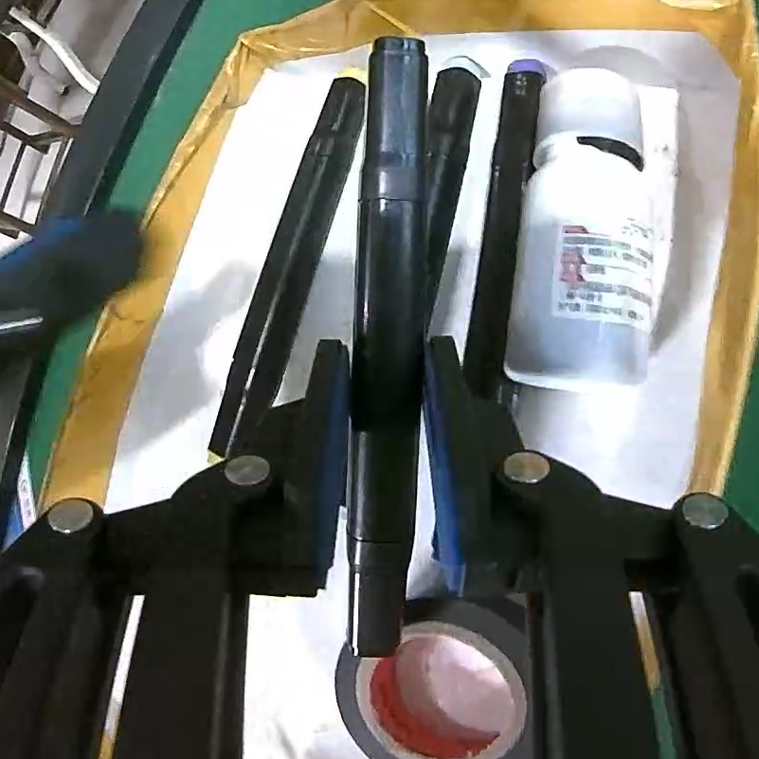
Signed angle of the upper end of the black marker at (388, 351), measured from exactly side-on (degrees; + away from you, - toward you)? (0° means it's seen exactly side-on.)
-3

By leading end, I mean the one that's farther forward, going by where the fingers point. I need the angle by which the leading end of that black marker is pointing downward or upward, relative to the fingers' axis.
63 deg up

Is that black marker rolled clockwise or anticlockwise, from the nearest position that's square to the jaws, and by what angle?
3 deg clockwise

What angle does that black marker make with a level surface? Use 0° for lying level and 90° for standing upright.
10 deg

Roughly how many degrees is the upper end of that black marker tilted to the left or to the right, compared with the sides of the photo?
3 deg right

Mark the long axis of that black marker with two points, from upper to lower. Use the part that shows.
(402, 37) and (373, 659)

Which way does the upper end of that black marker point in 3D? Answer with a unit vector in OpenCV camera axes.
[0.05, -0.99, -0.09]

